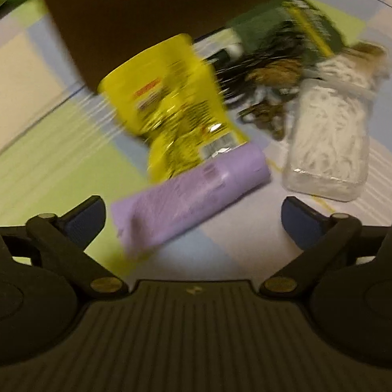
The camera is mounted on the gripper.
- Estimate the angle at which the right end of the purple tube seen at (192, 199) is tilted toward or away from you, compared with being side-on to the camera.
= 8 degrees toward
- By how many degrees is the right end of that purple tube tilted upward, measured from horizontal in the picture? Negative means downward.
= 27
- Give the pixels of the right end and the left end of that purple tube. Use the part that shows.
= (266, 158) and (116, 235)
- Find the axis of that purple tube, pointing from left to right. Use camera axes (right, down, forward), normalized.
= x=0.88, y=-0.46, z=-0.11
